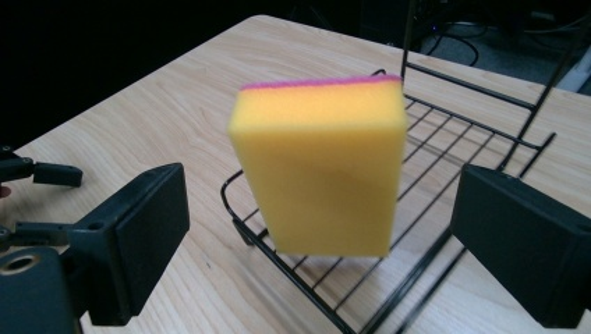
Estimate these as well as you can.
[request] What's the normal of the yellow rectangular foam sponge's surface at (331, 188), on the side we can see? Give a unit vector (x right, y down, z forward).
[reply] [-0.13, 0.74, -0.66]
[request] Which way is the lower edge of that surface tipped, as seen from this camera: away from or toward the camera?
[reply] away from the camera
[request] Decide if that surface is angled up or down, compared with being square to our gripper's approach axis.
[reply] down
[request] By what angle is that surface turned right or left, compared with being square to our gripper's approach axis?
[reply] left by 9 deg
